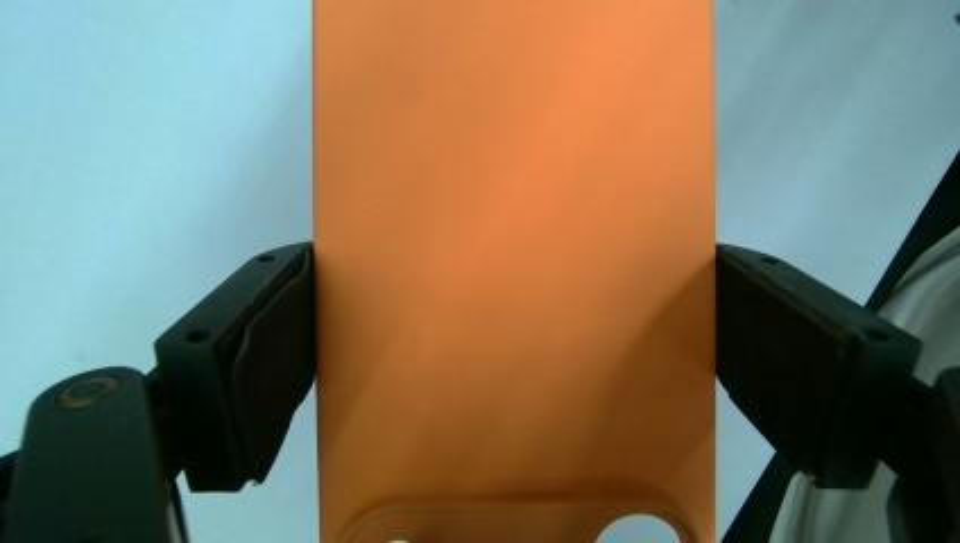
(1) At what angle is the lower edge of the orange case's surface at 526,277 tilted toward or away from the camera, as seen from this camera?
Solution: away by 2 degrees
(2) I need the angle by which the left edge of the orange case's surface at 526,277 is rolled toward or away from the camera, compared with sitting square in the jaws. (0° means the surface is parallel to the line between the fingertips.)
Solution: toward by 3 degrees
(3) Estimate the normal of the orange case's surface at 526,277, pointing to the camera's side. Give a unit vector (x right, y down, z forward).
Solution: [0.04, 0.02, -1.00]
